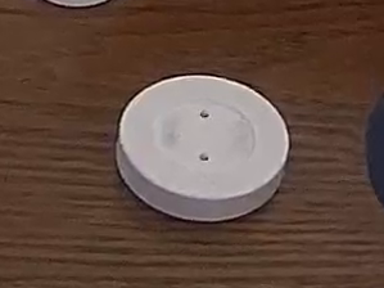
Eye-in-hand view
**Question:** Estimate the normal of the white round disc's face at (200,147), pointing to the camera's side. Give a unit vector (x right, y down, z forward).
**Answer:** x=0.11, y=-0.68, z=-0.72

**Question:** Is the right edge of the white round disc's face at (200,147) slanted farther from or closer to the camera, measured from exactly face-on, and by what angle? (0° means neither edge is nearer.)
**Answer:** 9° farther

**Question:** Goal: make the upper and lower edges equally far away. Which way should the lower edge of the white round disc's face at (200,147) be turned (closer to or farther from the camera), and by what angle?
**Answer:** turn it 43° farther from the camera

